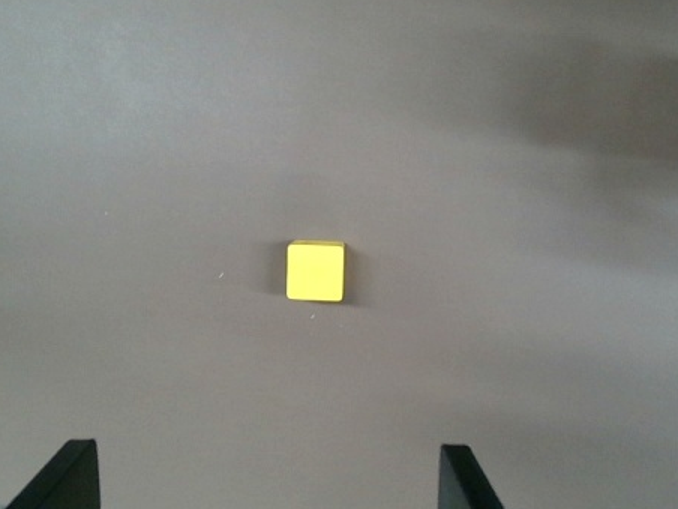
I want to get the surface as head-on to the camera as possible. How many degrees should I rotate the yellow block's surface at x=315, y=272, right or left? turn it right by 2°
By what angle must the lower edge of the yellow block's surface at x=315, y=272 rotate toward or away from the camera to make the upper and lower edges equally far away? turn it toward the camera by 5°
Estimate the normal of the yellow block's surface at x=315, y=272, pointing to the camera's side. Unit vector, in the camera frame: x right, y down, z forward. (0.00, 0.06, -1.00)
